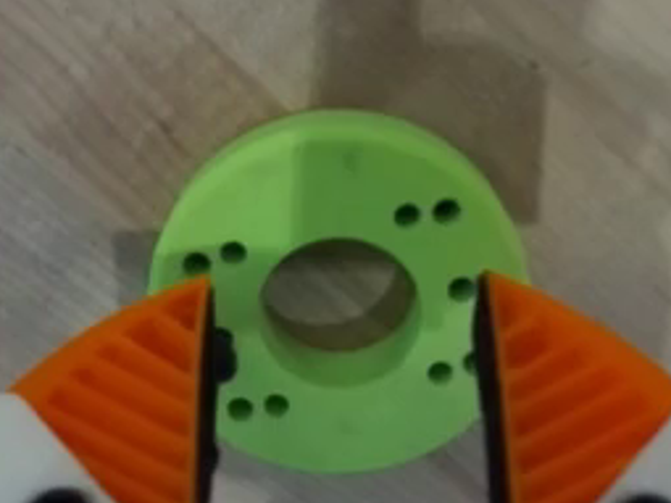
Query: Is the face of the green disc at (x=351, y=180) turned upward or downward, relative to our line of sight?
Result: Downward
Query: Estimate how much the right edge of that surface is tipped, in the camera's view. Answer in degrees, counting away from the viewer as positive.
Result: 1
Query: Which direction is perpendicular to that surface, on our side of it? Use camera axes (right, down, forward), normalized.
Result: x=0.00, y=0.38, z=-0.93
